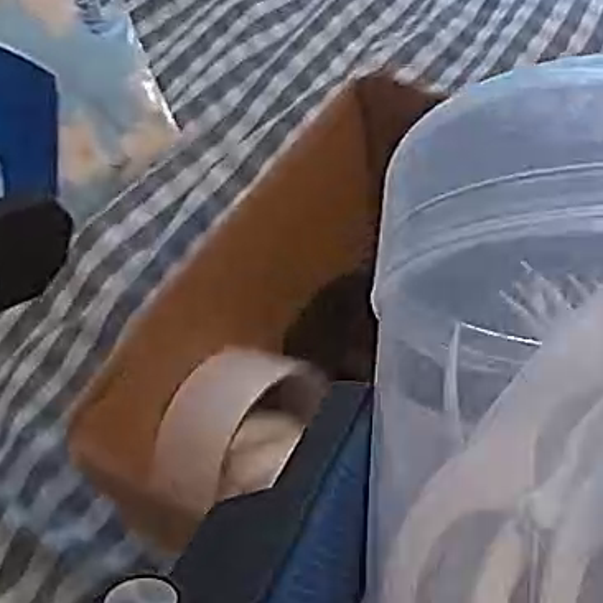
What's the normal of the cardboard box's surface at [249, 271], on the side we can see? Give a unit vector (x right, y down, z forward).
x=0.82, y=0.28, z=-0.50
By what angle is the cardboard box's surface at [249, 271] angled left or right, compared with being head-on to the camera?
right by 55 degrees
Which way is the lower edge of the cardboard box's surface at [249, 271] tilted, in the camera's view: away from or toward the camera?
away from the camera
